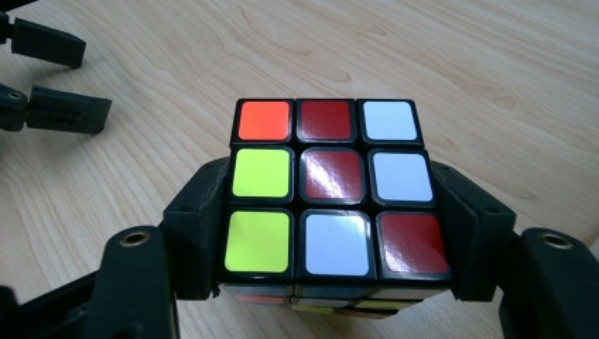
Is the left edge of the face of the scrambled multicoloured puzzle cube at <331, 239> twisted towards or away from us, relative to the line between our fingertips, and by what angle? away from us by 1 degree
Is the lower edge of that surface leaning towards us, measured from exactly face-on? yep
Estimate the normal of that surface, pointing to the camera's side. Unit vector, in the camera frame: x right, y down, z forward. (-0.01, -0.50, -0.87)
